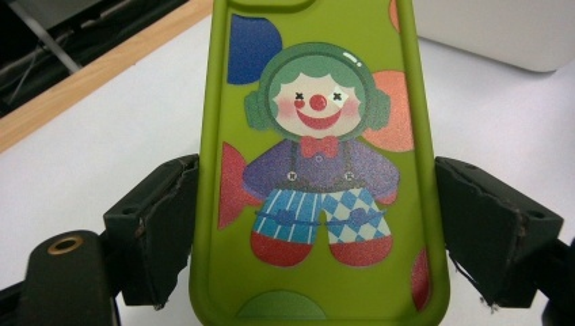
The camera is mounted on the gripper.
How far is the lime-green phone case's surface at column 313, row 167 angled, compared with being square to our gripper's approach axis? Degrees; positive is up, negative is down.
32
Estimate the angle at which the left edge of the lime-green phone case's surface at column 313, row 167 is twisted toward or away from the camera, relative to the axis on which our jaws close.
1 degree toward
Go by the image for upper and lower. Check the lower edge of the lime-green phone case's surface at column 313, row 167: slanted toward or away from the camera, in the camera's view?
toward
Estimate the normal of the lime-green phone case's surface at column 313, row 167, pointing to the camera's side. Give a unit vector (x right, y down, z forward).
(0.01, -0.25, -0.97)
